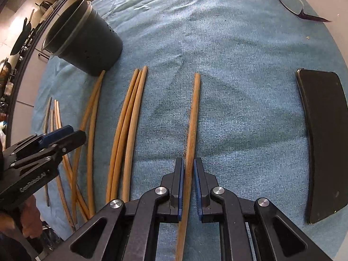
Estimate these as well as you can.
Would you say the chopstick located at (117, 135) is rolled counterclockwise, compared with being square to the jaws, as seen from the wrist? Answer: No
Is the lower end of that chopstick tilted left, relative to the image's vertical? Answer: Yes
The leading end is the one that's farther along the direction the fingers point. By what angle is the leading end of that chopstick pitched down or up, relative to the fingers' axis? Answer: Up by 66°
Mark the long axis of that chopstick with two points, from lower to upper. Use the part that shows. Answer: (107, 203) and (137, 68)
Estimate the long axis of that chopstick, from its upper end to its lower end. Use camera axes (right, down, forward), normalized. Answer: x=-0.21, y=0.97, z=-0.10
